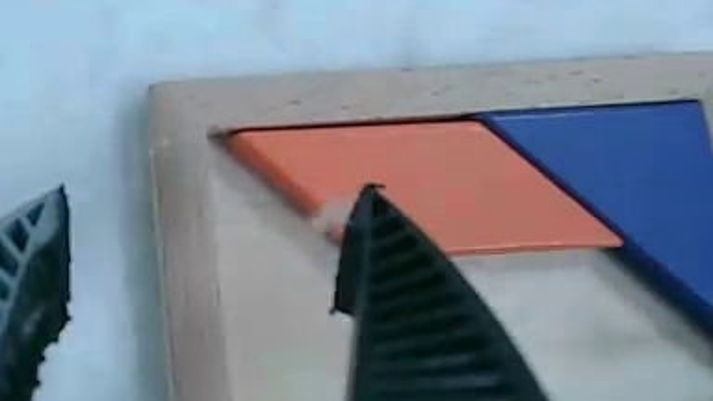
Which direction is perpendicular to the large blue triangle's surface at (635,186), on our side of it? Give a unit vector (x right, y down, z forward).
(0.37, -0.09, -0.93)

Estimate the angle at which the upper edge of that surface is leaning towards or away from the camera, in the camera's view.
9° away from the camera.

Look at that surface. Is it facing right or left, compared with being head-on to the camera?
Right.

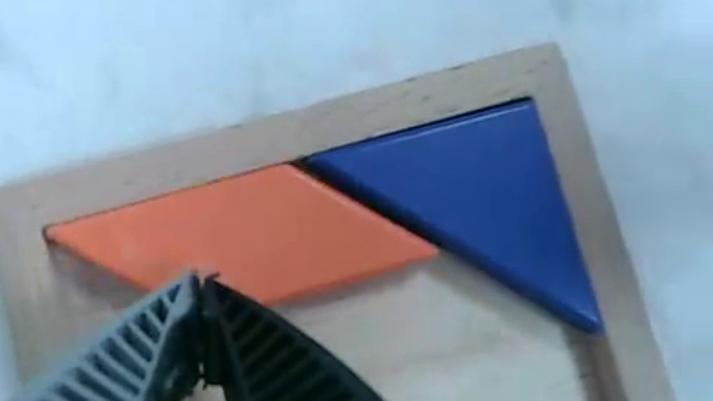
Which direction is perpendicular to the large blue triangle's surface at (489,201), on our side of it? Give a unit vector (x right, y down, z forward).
(0.25, -0.03, -0.97)

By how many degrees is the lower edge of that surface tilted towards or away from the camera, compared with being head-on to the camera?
2° towards the camera.

